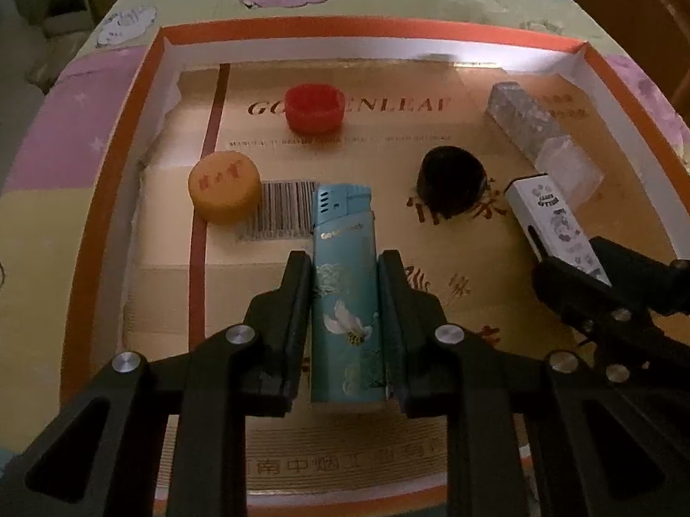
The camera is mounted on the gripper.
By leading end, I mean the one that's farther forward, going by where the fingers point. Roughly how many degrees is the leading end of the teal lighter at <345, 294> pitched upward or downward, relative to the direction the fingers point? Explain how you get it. Ends: upper <342, 183>; lower <348, 404>
Axis, lower to upper (right, down, forward): (-0.03, -0.90, 0.43)
Fingers: (-0.01, -0.50, 0.87)
Result: 35 deg upward
